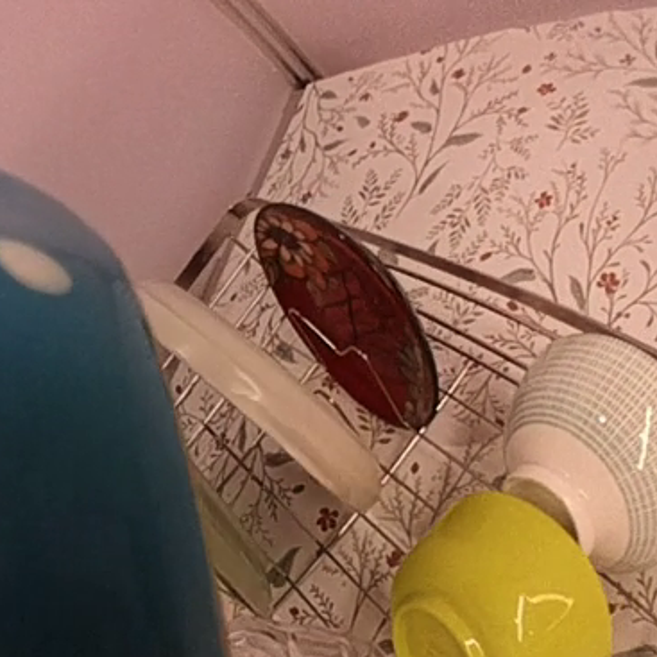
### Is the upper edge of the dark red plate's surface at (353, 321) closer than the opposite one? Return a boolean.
true

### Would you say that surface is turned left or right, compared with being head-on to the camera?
left

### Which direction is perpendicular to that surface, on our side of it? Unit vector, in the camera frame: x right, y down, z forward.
[-0.78, 0.52, -0.35]

